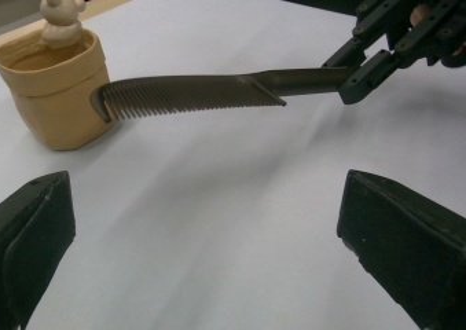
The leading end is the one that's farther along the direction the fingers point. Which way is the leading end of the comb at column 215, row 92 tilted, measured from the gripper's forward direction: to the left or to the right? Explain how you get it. Ends: right column 354, row 80; left column 91, row 103
Axis, left to right (right, down, forward): [0.86, -0.16, 0.49]
Fingers: [-0.18, -0.30, 0.94]
Result: right
